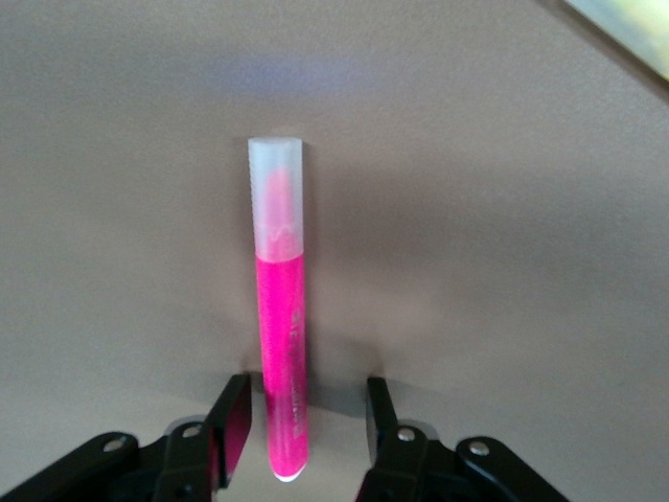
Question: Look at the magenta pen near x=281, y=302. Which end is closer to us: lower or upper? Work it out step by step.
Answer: Ends: upper x=274, y=137; lower x=289, y=481
Axis, lower to upper (right, down, forward): (0.01, -0.94, -0.34)
Result: upper

